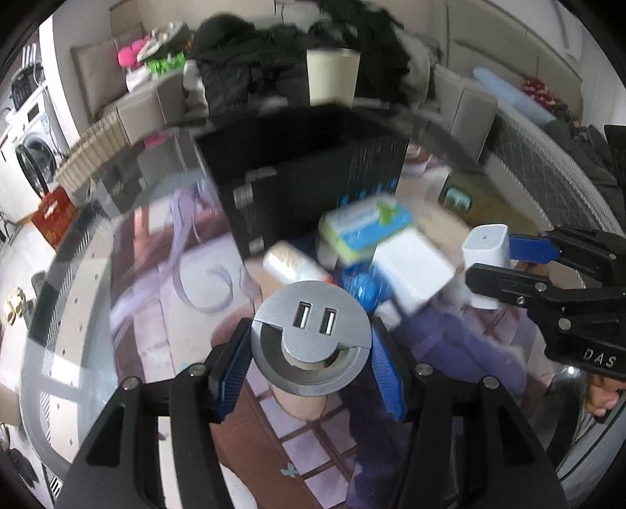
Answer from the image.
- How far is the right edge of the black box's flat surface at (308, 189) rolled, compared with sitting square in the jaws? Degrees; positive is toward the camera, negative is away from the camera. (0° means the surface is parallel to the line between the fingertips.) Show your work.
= Normal (right, down, forward): x=0.53, y=0.68, z=-0.51
Line between the fingertips: x=1.00, y=0.01, z=0.02
Result: -32
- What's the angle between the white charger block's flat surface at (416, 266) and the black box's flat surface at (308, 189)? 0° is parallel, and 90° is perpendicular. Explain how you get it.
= Normal (right, down, forward): x=0.00, y=-0.59, z=-0.80
Other normal: x=0.53, y=0.68, z=-0.51
Result: 90 degrees
